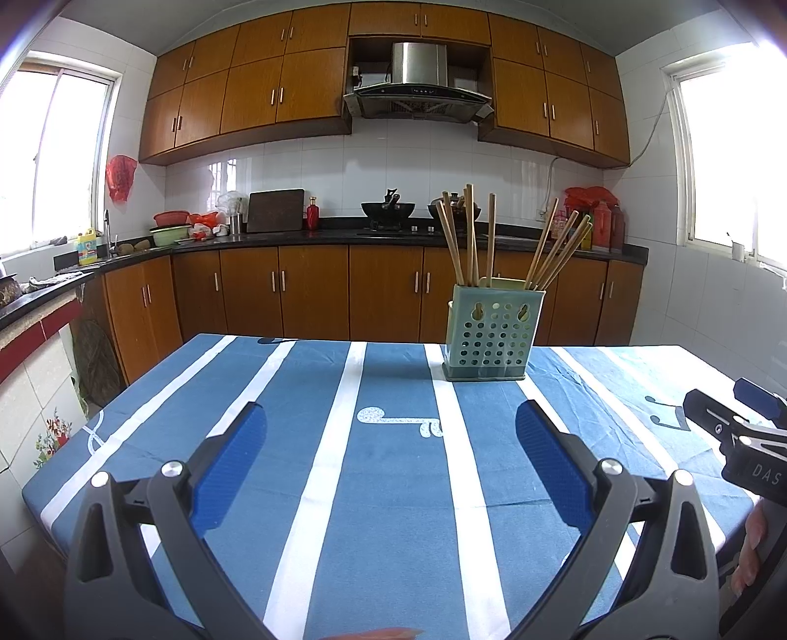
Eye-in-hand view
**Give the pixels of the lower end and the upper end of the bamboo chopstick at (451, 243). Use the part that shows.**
(462, 286) and (438, 200)

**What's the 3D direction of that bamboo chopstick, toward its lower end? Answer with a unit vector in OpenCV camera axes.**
[0.33, 0.70, 0.63]

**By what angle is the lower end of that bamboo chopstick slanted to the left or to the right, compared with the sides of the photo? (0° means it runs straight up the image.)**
16 degrees to the right

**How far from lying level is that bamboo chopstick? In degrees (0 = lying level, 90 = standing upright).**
59 degrees

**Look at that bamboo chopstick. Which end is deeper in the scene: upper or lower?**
the lower end

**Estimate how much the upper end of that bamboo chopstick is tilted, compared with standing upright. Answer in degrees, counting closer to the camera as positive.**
26

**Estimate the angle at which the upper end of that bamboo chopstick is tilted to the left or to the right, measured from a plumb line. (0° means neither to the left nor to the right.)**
19 degrees to the left

